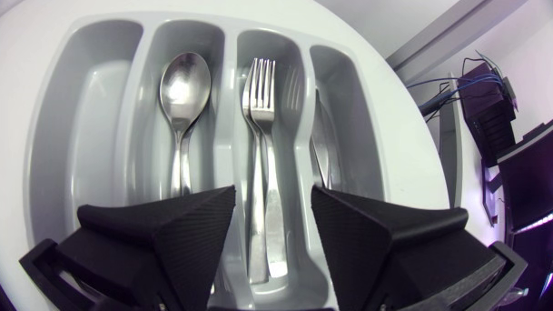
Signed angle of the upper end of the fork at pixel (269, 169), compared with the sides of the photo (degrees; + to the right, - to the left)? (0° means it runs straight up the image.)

-5

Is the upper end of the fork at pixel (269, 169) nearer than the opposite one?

nope

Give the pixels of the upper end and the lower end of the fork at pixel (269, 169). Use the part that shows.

(260, 60) and (280, 276)

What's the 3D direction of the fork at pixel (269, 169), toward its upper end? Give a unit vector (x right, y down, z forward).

(-0.09, -0.98, 0.17)

